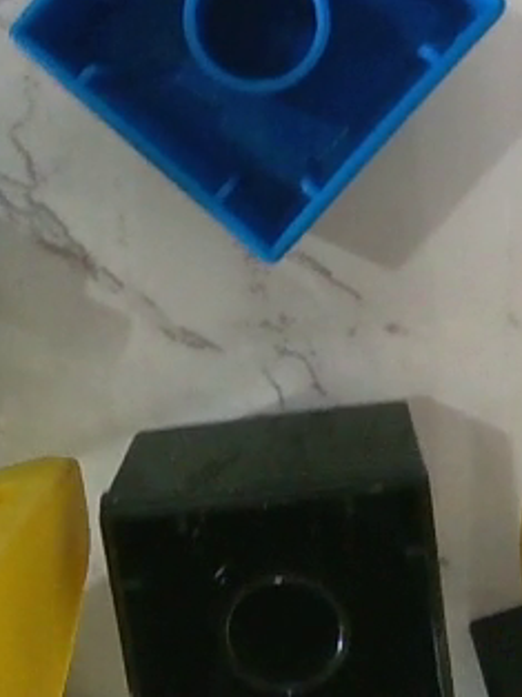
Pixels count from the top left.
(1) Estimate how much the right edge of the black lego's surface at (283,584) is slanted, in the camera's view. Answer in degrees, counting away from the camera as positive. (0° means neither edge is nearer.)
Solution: -3
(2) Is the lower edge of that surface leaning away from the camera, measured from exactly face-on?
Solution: Yes
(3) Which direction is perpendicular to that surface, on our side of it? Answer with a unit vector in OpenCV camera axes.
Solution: x=-0.07, y=0.31, z=-0.95
